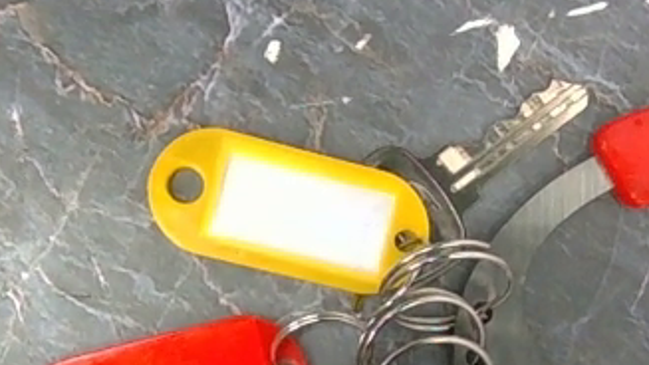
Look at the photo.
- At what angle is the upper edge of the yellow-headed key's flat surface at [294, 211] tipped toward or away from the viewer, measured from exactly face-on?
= 5 degrees away from the viewer
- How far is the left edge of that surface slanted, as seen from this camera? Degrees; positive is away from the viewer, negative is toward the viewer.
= -2
